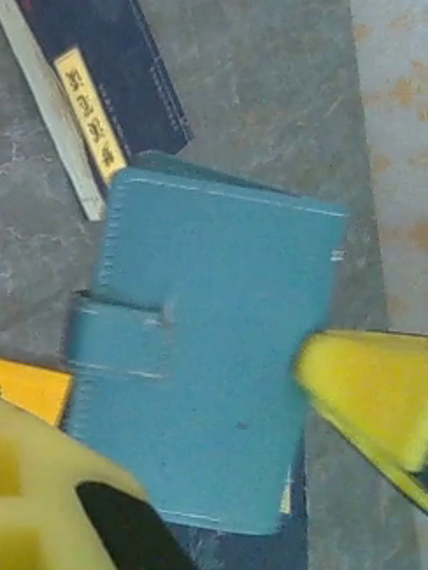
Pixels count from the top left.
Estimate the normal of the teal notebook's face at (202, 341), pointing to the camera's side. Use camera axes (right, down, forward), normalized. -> [0.48, 0.19, -0.85]
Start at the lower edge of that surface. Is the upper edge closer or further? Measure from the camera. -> closer
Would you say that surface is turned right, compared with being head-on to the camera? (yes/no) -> yes
